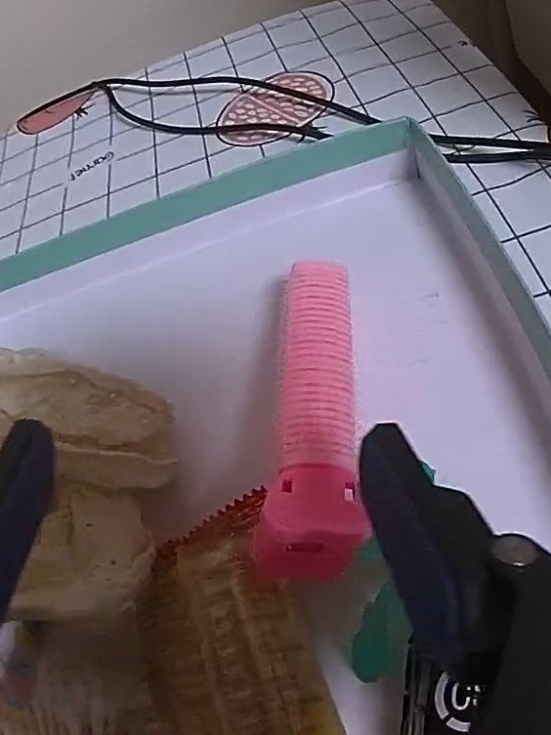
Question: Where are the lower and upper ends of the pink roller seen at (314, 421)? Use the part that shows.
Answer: (309, 580) and (315, 261)

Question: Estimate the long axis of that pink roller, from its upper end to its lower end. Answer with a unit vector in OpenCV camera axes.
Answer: (-0.05, 0.77, -0.64)

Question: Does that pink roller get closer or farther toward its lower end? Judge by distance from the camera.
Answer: closer

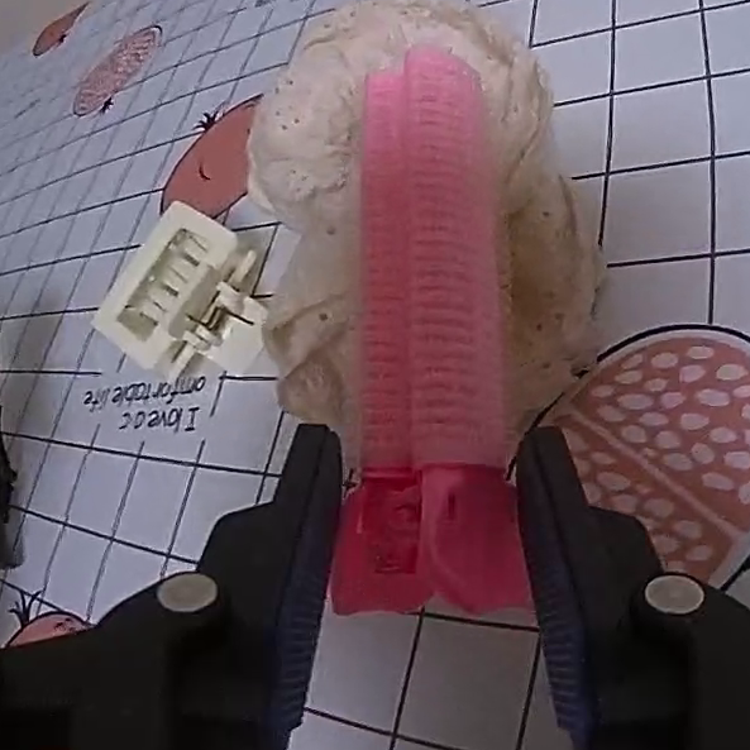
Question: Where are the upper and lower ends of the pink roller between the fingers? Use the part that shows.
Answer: (432, 46) and (428, 614)

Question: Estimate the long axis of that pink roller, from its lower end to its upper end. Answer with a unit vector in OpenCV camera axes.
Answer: (0.04, -0.94, 0.35)

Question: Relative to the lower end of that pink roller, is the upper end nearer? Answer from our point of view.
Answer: no

